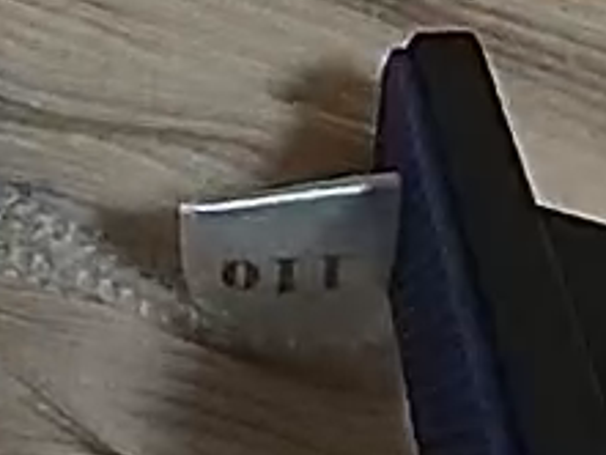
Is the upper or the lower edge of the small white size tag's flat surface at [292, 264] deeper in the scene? Lower.
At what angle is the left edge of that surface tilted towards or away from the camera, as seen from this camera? Away by 4°.
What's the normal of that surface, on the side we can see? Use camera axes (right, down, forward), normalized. [-0.05, 0.65, -0.76]
